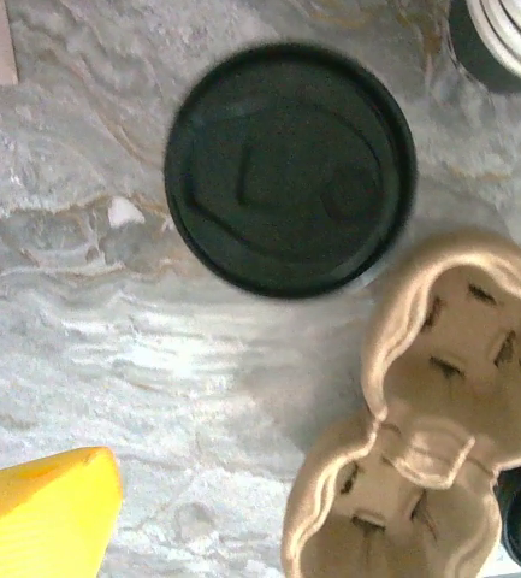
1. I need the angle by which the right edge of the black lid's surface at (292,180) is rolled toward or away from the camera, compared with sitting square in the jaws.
0°.
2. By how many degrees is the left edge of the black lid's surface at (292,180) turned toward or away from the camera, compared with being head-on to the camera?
Away by 6°.
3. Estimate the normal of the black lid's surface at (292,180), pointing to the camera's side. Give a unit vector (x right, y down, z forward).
(-0.17, 0.24, -0.95)
